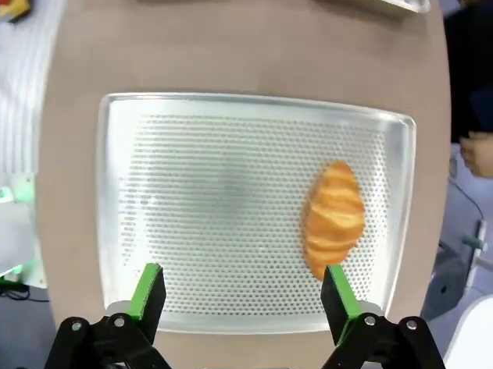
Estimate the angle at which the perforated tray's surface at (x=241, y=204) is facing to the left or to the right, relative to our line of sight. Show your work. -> Normal (right, down, forward): [0.06, 0.10, -0.99]
Result: to the right by 3 degrees
